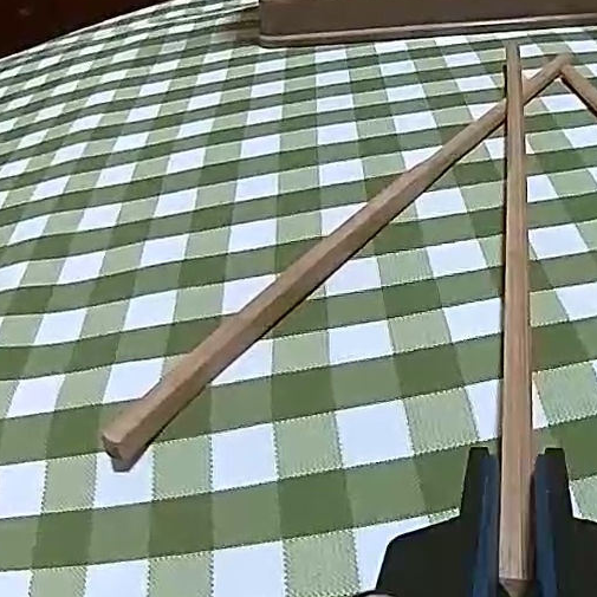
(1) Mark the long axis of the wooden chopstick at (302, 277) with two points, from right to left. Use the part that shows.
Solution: (508, 108) and (106, 456)
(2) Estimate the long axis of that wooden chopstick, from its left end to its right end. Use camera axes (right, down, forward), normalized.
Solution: [0.64, -0.56, 0.52]
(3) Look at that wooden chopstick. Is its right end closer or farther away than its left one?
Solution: Farther away.
